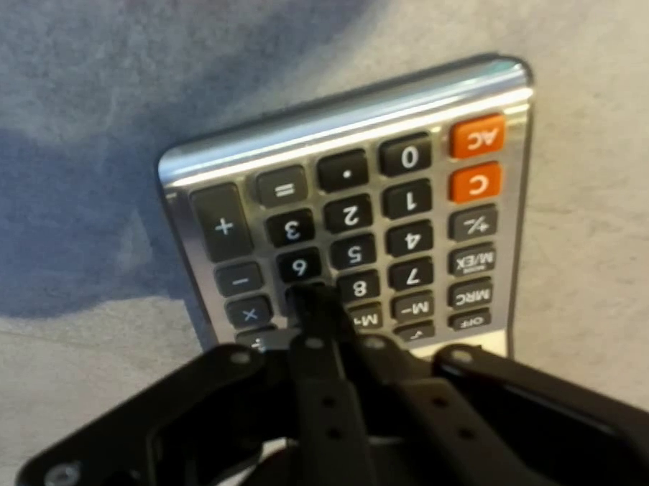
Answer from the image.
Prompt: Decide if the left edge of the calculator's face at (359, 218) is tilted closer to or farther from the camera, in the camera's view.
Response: closer

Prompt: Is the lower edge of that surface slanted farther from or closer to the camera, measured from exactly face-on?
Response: farther

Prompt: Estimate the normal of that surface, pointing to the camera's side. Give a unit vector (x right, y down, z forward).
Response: (0.23, 0.54, -0.81)

